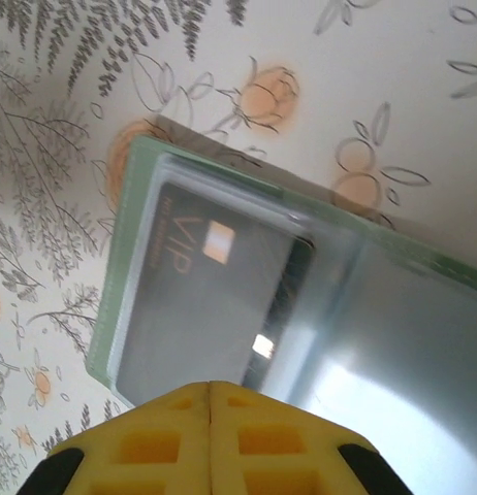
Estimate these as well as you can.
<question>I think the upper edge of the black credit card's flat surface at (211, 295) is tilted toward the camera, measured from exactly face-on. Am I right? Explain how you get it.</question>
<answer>Normal (right, down, forward): x=-0.53, y=0.11, z=-0.84
Result: yep</answer>
